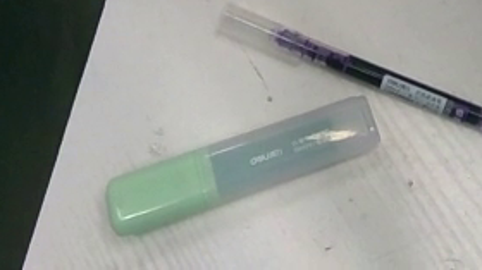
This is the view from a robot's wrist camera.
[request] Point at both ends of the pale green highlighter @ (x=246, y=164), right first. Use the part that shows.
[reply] (x=374, y=120) and (x=107, y=212)
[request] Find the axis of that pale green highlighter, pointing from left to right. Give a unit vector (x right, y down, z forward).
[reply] (0.96, -0.29, 0.00)
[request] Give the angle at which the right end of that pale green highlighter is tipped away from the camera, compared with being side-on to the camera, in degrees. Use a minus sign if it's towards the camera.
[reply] 0
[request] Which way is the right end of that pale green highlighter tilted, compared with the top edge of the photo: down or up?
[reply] Up
